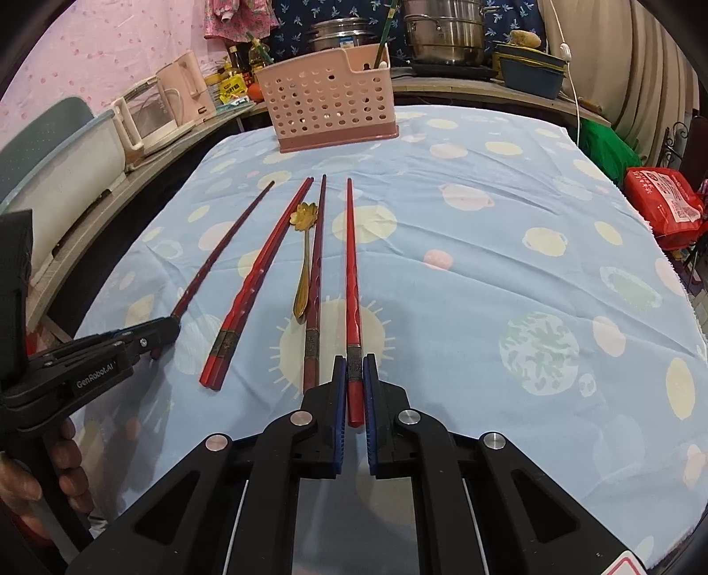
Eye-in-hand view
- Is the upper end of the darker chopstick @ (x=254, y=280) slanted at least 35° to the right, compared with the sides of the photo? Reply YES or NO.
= NO
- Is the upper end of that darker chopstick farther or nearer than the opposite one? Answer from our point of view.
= Farther
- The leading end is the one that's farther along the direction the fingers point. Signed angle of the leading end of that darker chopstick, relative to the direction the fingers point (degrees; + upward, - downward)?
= 37
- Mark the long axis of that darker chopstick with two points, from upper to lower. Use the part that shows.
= (x=310, y=177) and (x=209, y=388)
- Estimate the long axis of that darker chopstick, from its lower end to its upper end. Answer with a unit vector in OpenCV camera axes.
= [0.15, -0.76, 0.63]
